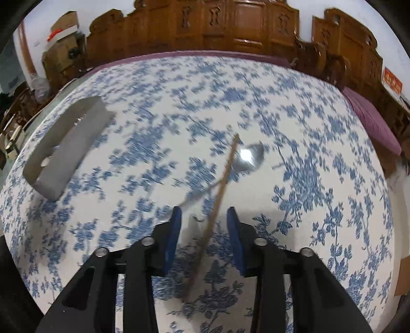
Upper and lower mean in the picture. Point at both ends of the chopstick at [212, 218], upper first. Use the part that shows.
[237, 133] and [183, 301]
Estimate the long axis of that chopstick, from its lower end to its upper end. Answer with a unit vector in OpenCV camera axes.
[0.31, -0.78, 0.54]
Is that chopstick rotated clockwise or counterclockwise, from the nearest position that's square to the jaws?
Clockwise
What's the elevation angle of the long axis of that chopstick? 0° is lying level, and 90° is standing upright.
0 degrees
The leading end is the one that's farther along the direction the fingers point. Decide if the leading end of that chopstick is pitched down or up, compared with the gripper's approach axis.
Up
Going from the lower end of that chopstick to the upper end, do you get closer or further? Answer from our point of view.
Further
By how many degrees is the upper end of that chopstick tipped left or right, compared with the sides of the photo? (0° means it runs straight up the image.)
18 degrees right
